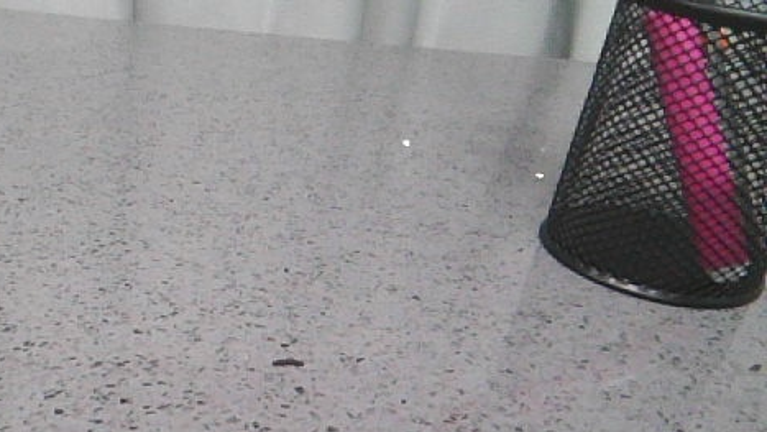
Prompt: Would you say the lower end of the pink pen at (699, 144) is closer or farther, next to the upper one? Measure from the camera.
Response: farther

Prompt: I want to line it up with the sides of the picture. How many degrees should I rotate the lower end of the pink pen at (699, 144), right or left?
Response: turn it left by 13 deg

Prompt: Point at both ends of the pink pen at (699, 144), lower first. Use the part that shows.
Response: (730, 281) and (667, 3)

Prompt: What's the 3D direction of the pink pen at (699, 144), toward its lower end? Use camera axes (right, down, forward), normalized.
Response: x=0.33, y=0.93, z=0.17

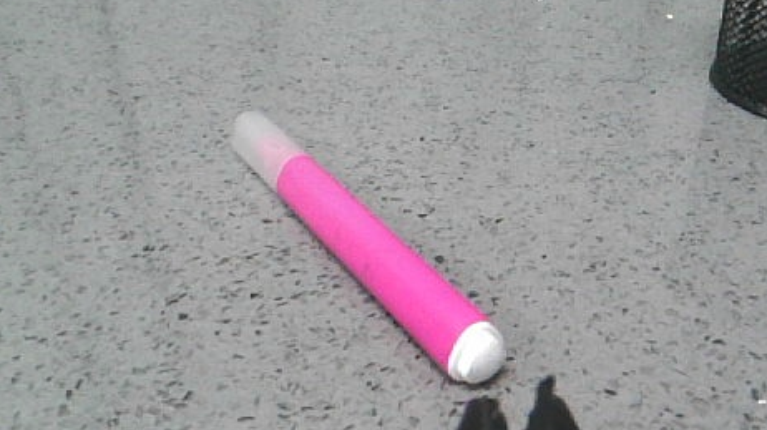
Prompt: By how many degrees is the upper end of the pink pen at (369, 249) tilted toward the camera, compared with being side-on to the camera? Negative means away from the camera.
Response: -51

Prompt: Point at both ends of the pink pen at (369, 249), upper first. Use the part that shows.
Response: (238, 116) and (492, 375)

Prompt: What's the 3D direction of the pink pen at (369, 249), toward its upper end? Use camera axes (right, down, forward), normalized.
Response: x=-0.47, y=-0.45, z=0.75

